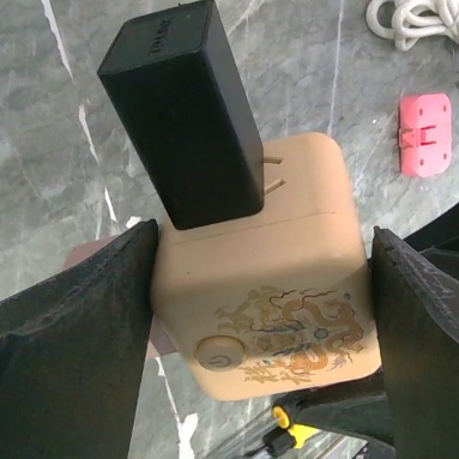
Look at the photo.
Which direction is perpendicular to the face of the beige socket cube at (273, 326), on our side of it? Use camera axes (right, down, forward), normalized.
x=-0.07, y=0.61, z=-0.79

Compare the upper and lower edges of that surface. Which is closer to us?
Upper.

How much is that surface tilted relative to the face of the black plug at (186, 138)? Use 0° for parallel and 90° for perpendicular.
7 deg.

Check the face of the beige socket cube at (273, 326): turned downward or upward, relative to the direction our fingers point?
Up.

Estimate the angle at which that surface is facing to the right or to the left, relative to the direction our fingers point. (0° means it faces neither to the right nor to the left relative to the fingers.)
Right by 2 deg.

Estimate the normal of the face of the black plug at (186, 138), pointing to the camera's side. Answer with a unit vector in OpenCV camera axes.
x=0.01, y=0.68, z=-0.73

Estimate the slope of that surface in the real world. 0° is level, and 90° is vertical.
47 deg.

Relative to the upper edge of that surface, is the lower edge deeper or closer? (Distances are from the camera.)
Deeper.

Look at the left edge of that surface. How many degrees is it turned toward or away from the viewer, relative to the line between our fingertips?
Toward by 6 deg.

